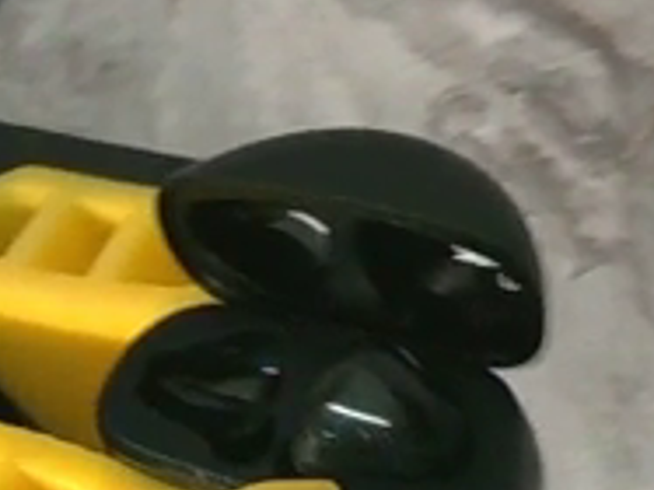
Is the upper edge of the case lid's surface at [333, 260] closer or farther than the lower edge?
Closer.
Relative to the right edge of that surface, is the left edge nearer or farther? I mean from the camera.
Farther.
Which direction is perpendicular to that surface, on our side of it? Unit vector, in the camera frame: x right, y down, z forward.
(-0.45, 0.44, -0.77)
